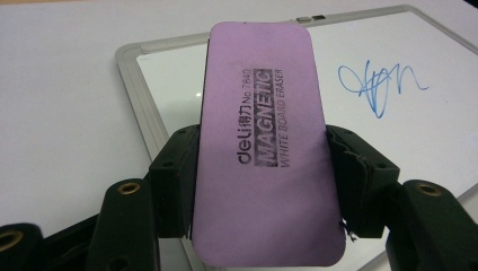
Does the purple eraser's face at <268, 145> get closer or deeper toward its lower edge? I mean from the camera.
Closer

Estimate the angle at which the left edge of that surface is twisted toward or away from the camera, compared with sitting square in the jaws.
Toward by 2 deg

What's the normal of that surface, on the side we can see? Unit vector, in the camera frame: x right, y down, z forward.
x=0.04, y=-0.41, z=-0.91

